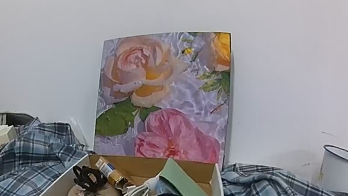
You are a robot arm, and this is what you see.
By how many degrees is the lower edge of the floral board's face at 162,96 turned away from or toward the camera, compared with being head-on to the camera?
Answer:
13° toward
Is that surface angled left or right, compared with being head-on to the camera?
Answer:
left
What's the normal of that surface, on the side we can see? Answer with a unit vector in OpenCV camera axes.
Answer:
[-0.29, -0.21, -0.93]
